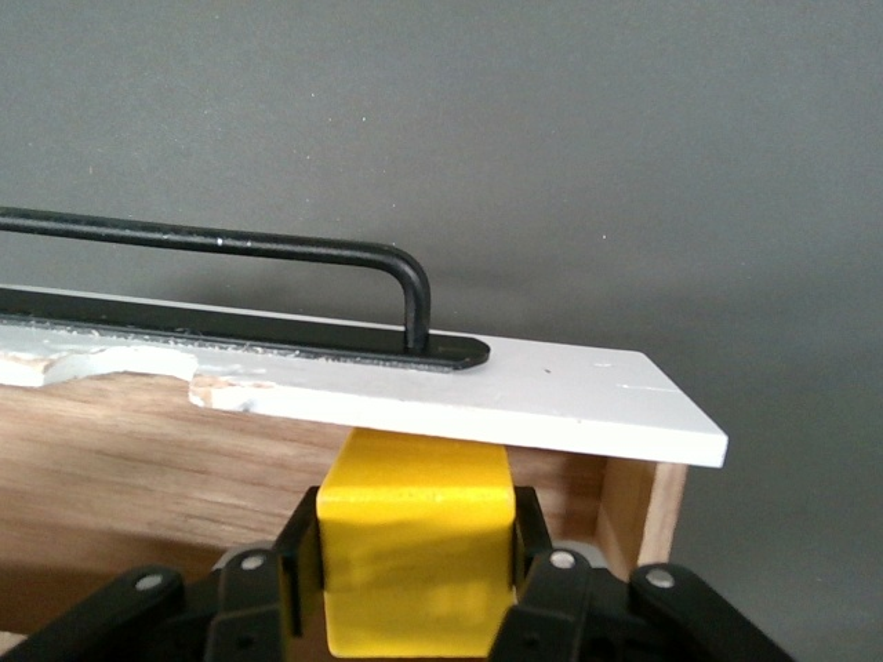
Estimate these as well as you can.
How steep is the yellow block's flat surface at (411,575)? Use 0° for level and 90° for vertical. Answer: 6 degrees
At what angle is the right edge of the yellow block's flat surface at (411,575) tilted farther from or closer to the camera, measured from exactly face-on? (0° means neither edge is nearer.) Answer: 0 degrees
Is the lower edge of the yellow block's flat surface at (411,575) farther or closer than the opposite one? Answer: farther
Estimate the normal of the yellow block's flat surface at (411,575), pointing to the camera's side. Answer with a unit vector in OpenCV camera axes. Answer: x=0.05, y=0.20, z=-0.98
